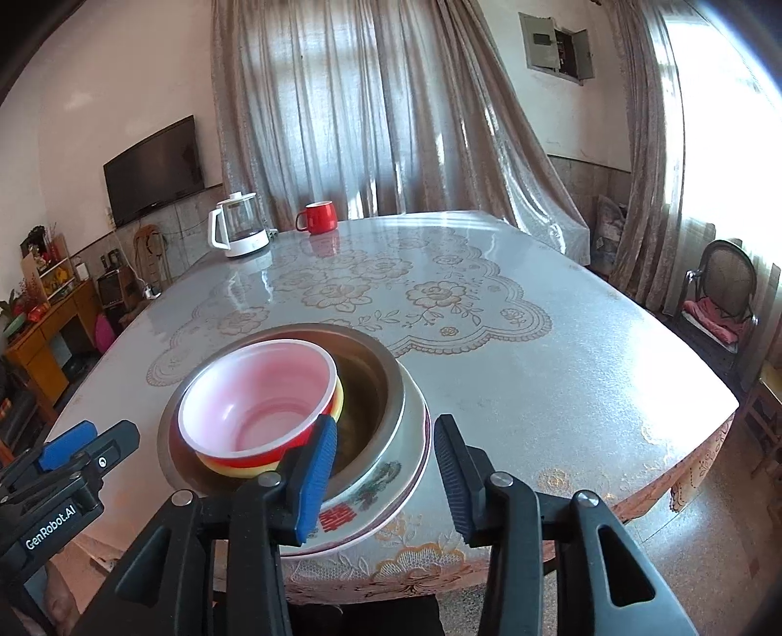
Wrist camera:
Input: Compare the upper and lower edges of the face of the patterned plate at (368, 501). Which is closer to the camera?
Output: the lower edge
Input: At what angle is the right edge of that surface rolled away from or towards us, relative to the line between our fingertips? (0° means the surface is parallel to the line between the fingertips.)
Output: towards us by 9 degrees
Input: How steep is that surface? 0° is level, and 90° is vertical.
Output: 7 degrees
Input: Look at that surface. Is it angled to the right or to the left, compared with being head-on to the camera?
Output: to the left
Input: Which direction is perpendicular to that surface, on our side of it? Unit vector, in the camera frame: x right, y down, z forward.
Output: x=-0.14, y=-0.90, z=-0.42
